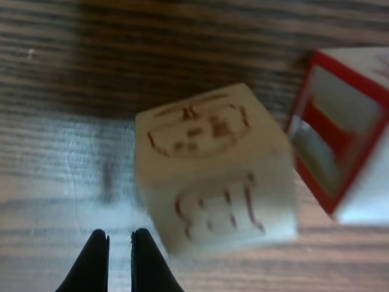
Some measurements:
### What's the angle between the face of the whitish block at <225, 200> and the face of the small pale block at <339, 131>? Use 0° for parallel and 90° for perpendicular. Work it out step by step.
Normal (right, down, forward): [0.16, 0.49, -0.85]
Other normal: [-0.98, -0.01, -0.19]
Result: 90 degrees

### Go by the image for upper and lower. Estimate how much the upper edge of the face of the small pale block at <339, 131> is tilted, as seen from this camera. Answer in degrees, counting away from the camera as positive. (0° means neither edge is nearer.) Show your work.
Normal (right, down, forward): [-0.98, -0.01, -0.19]
Result: 2

